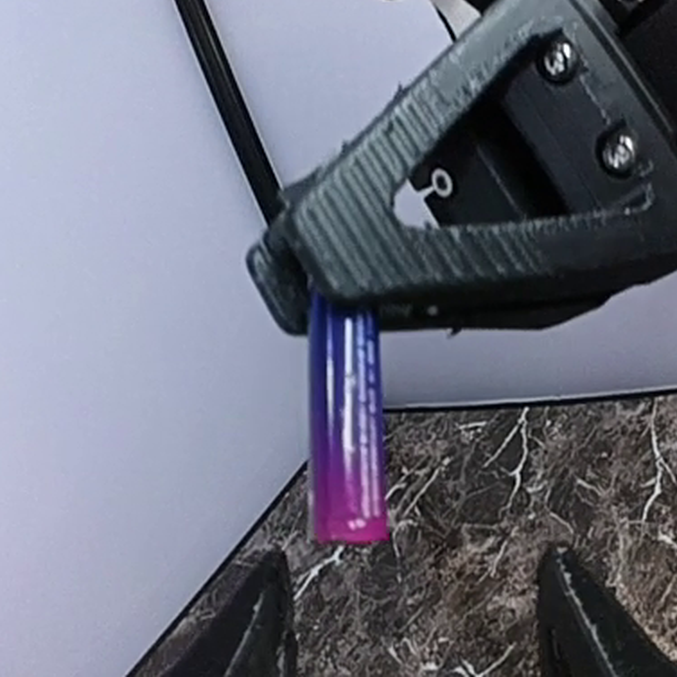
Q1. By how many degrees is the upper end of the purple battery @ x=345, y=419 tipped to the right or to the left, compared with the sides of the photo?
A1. 1° to the left.

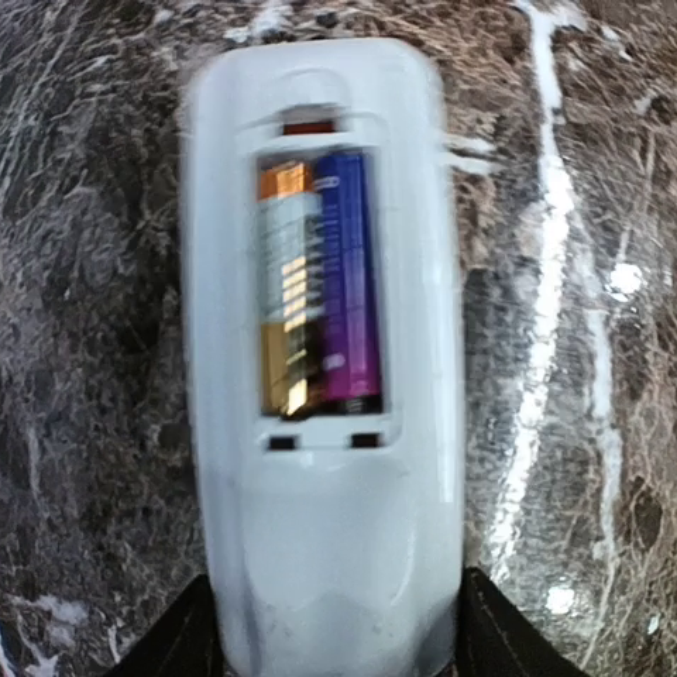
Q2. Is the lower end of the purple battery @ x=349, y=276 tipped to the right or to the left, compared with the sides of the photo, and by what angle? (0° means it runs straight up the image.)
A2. 3° to the right.

